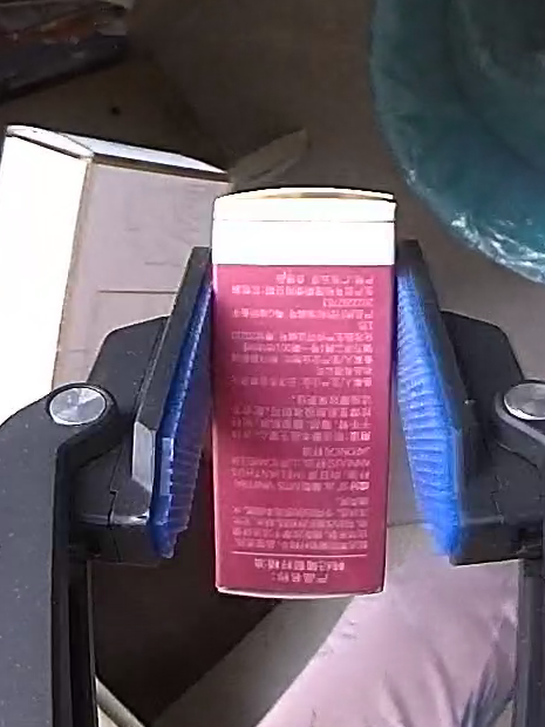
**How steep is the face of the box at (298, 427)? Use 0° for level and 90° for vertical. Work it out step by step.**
Normal (right, down, forward): x=-0.10, y=0.21, z=-0.97
Up: x=-0.62, y=0.51, z=-0.59
Result: 41°

